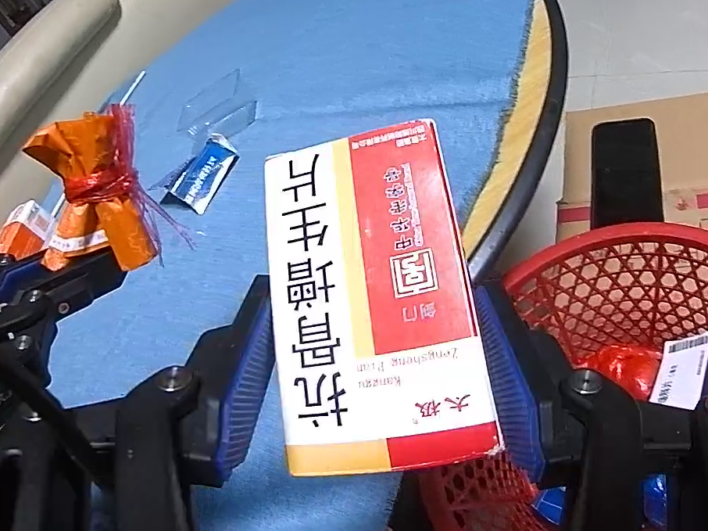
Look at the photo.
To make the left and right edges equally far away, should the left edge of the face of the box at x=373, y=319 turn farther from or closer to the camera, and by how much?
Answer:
Turn it 12° closer to the camera
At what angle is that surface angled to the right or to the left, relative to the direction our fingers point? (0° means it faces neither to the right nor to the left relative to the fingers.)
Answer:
16° left
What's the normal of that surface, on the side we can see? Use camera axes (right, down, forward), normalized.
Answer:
[-0.24, -0.20, -0.95]
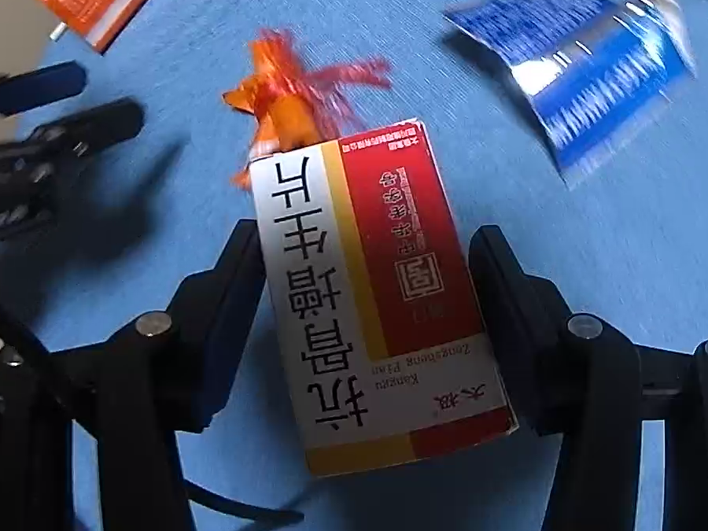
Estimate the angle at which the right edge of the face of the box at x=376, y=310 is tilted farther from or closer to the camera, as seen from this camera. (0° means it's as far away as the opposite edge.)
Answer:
2° closer
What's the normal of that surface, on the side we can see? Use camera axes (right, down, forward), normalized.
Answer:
[-0.08, -0.08, -0.99]
